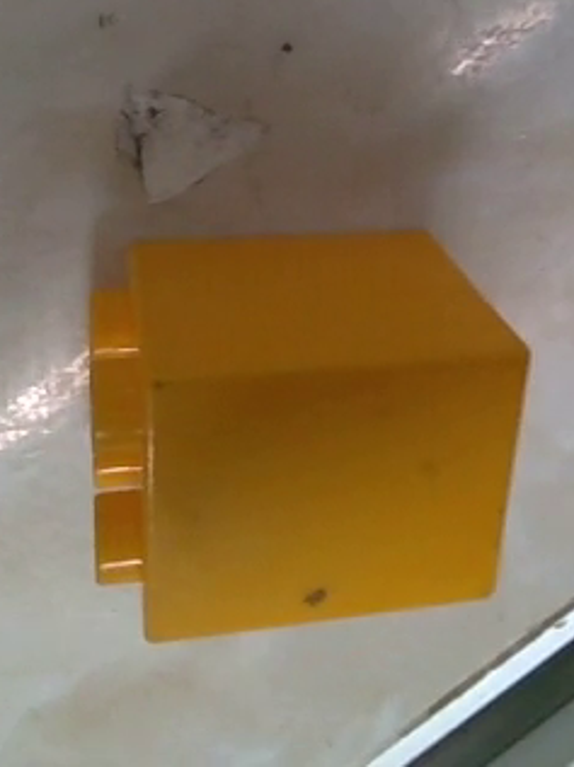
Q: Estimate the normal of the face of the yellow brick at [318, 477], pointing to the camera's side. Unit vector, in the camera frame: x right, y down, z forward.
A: x=0.20, y=0.50, z=-0.84
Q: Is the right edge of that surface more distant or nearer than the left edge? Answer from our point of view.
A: more distant
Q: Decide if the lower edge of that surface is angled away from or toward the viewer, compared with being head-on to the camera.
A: away from the viewer
